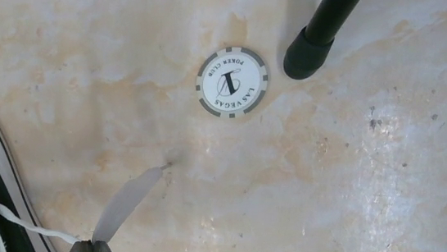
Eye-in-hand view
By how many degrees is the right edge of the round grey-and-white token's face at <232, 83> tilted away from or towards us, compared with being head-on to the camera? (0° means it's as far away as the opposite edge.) towards us by 5 deg
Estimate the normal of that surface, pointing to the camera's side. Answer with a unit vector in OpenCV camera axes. [-0.11, 0.02, -0.99]
